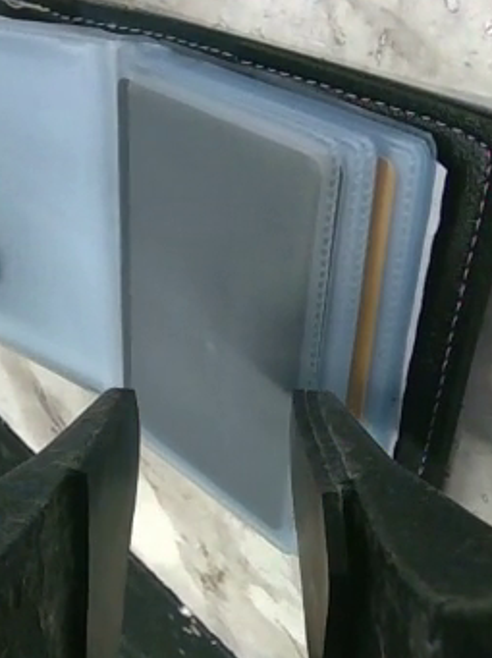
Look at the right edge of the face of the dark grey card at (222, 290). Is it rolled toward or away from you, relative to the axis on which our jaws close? Toward.
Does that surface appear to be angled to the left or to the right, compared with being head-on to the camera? Left.
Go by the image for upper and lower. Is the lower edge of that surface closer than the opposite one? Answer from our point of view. No.
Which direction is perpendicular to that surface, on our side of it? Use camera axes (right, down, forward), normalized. (-0.69, 0.38, -0.61)
